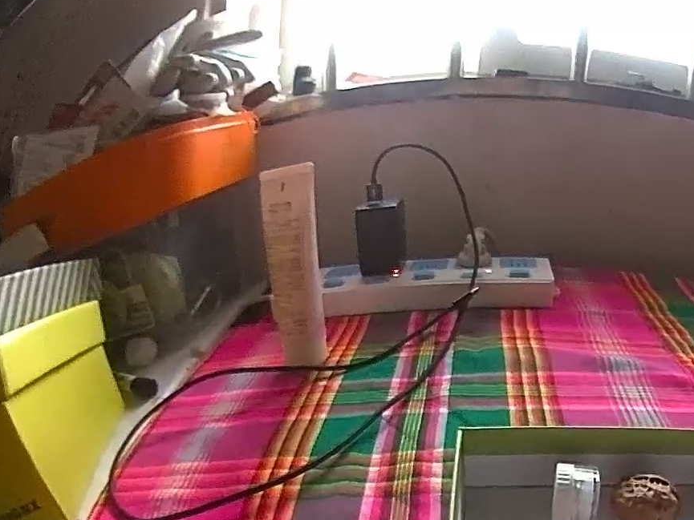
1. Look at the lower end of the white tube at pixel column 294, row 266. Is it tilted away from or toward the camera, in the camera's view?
away
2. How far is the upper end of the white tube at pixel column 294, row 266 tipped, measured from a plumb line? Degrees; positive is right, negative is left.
3
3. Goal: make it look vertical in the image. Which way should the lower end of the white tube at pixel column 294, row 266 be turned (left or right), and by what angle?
turn it 5 degrees left
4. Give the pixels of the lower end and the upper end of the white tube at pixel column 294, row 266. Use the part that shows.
column 307, row 368 and column 290, row 165
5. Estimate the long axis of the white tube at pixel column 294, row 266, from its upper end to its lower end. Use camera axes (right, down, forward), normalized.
(0.09, 0.98, 0.17)
